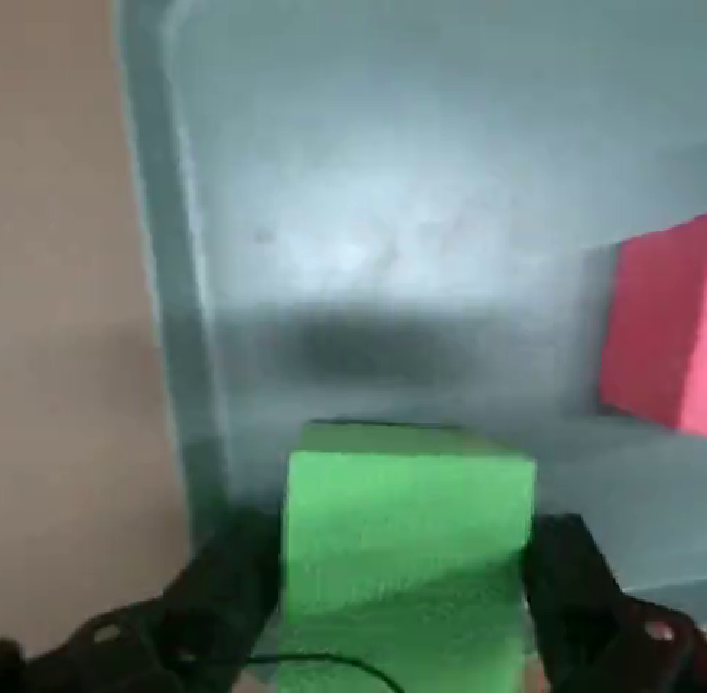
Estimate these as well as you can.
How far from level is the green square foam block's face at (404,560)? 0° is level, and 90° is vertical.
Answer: 7°
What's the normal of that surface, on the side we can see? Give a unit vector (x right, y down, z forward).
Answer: [-0.06, -0.05, -1.00]
